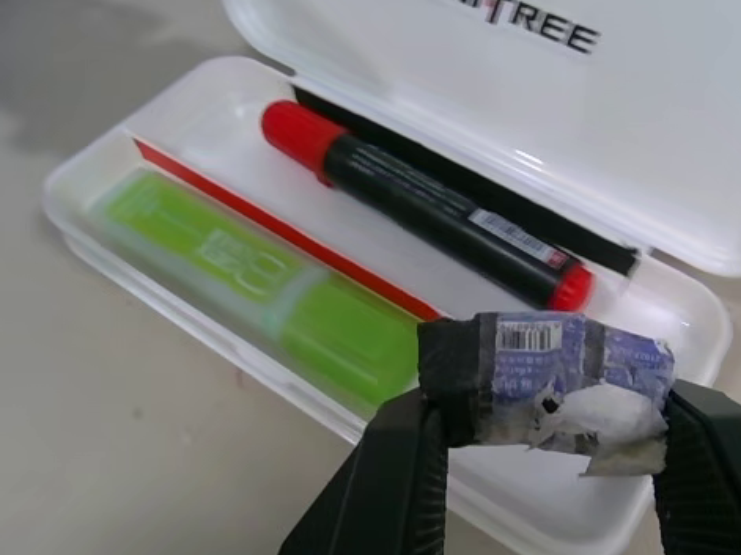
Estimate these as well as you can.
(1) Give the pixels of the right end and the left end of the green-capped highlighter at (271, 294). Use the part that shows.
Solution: (410, 383) and (107, 189)
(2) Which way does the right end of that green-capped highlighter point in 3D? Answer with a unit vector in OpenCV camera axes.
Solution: (0.75, 0.44, -0.49)
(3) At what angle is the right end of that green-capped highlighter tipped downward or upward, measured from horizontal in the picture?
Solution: Down by 33 degrees
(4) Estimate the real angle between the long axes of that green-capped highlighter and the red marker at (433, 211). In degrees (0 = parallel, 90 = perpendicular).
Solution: 3 degrees
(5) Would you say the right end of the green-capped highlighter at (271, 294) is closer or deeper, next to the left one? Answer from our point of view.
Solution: Closer
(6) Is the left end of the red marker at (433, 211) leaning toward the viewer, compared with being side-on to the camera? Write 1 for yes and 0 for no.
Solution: 0
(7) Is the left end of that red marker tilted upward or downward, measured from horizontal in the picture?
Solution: Up
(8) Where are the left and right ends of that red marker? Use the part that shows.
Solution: (264, 111) and (585, 302)
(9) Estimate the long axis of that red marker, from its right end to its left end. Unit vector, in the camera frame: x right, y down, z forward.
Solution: (-0.73, -0.48, 0.49)
